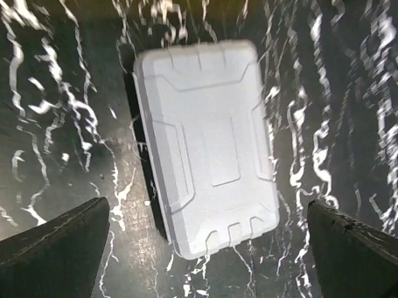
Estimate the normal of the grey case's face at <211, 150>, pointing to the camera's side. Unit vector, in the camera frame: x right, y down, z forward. [0.39, 0.07, -0.92]
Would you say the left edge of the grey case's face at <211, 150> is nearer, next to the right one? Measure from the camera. yes
